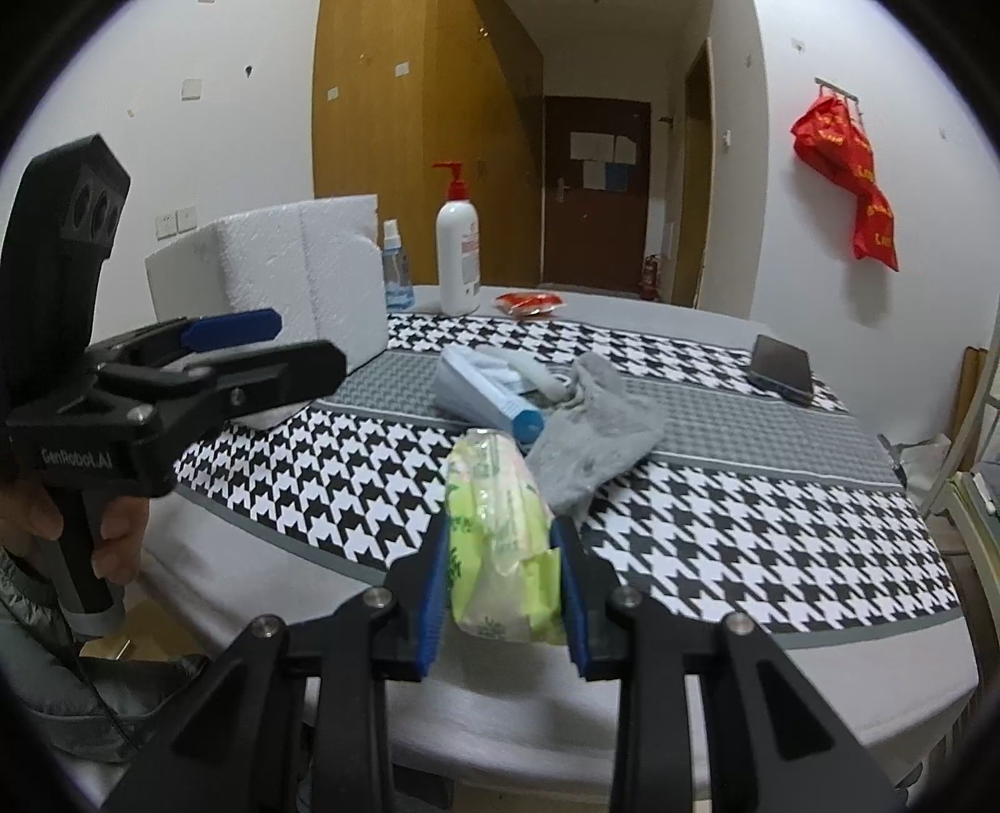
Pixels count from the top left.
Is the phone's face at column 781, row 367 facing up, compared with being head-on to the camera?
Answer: Yes.
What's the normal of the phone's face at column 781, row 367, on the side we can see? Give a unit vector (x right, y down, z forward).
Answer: x=-0.04, y=-0.85, z=-0.52
